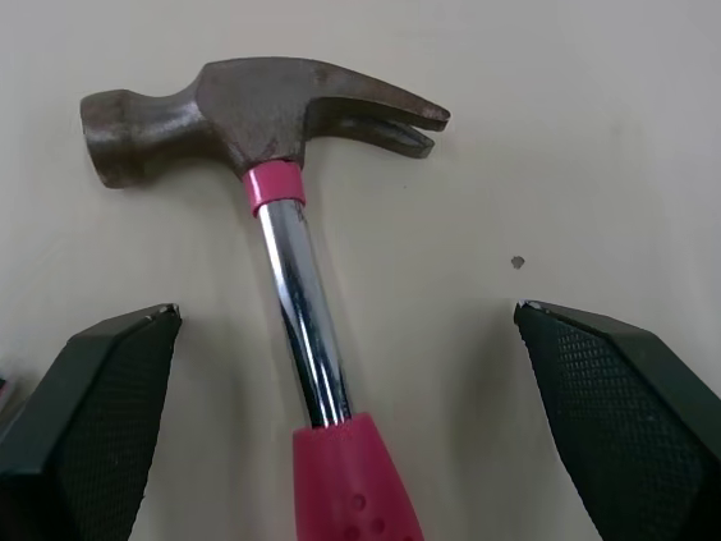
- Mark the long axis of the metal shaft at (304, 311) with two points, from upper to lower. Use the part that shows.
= (274, 201) and (334, 424)
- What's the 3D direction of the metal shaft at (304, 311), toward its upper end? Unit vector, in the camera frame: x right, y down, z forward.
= x=-0.28, y=-0.94, z=0.22
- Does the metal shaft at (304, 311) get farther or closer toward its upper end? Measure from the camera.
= farther
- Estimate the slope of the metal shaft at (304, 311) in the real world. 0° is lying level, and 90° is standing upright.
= 3 deg
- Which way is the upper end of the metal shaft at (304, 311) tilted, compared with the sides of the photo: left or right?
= left
